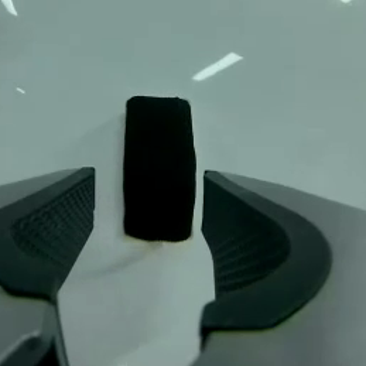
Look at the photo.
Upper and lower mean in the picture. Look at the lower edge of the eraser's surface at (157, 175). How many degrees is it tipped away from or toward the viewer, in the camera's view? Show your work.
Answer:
Normal (right, down, forward): x=0.13, y=0.18, z=-0.98
Result: 8° away
